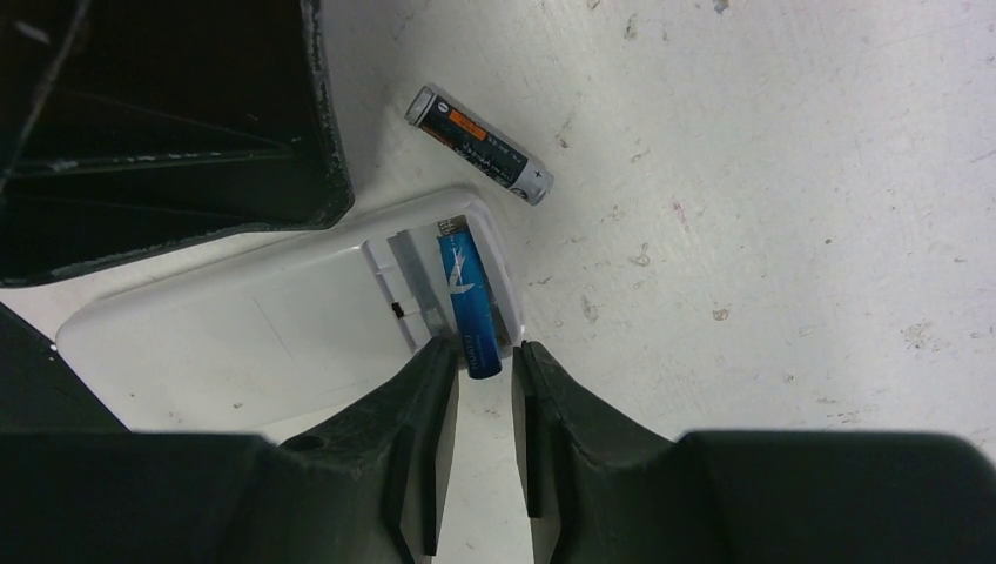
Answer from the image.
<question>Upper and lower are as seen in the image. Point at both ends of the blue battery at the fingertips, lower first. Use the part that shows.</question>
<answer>(488,377) and (450,221)</answer>
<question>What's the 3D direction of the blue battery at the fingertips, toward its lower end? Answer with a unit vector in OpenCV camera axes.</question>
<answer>(0.22, 0.96, 0.20)</answer>
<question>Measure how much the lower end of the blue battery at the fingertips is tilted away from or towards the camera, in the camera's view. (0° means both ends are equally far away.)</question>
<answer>away by 13°</answer>
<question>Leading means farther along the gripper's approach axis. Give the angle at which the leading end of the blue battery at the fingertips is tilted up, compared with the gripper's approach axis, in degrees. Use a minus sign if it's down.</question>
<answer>52</answer>
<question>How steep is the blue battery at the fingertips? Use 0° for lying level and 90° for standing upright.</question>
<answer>19°</answer>
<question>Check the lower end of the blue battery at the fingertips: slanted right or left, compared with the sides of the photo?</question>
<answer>right</answer>
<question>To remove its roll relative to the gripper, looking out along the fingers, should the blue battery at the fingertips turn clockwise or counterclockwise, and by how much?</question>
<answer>turn it clockwise by 16°</answer>
